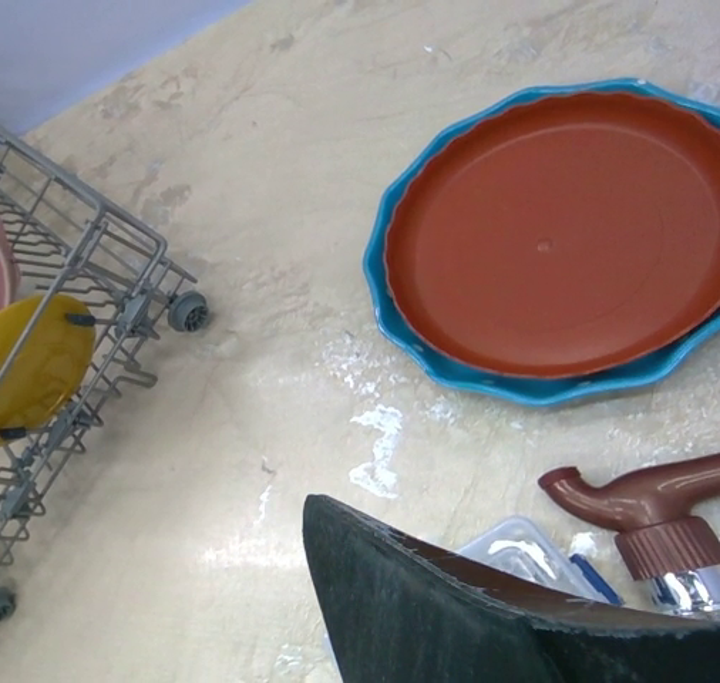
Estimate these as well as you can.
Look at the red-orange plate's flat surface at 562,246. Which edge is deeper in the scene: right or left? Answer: the left edge
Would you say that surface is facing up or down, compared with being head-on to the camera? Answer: up
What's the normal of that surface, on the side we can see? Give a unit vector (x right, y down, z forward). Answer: (-0.35, -0.27, -0.89)
